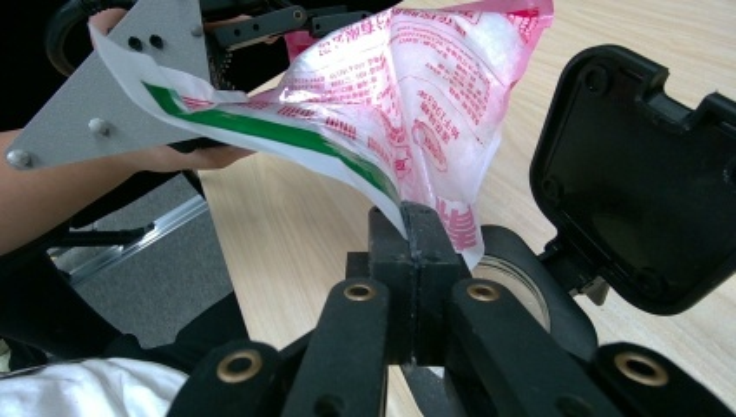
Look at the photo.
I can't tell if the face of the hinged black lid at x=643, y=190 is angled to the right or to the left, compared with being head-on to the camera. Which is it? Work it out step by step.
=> Normal (right, down, forward): (-0.93, 0.33, -0.15)
Result: Left.
